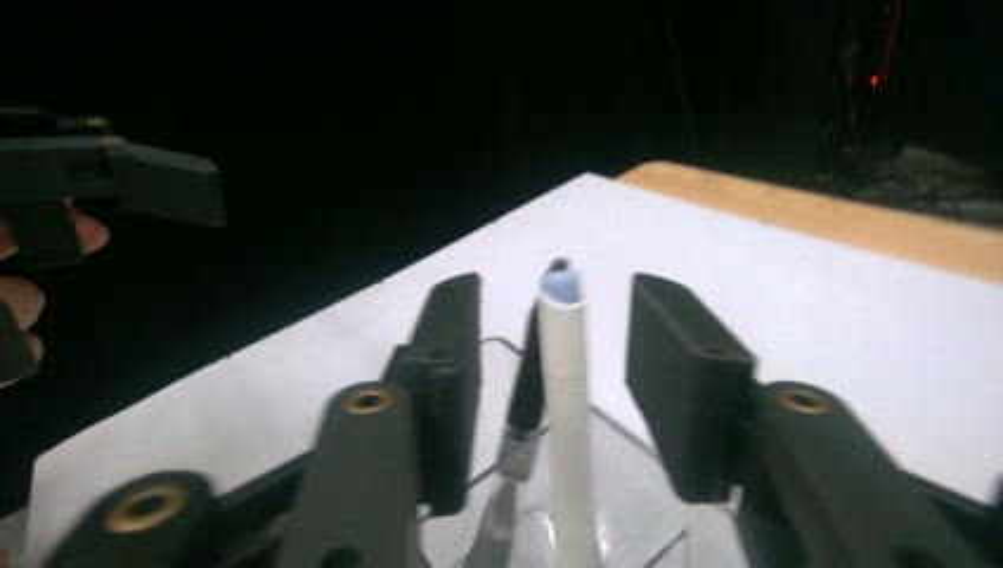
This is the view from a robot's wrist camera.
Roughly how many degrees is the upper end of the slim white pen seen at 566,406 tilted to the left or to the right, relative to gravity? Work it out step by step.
Ends: upper 556,263; lower 577,566
Axis, lower to upper (right, down, forward): x=-0.08, y=-0.99, z=-0.13
Up: x=-0.18, y=-0.82, z=-0.54
Result: 6° right
